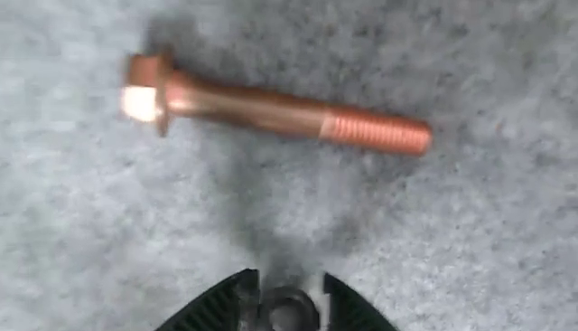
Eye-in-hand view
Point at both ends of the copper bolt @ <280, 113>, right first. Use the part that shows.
<431, 141> and <121, 82>
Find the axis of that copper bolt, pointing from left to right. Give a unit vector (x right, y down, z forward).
x=0.96, y=0.15, z=0.23
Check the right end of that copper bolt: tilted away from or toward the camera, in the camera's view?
away
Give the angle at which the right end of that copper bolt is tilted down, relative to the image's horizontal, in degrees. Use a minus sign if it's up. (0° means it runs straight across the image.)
11
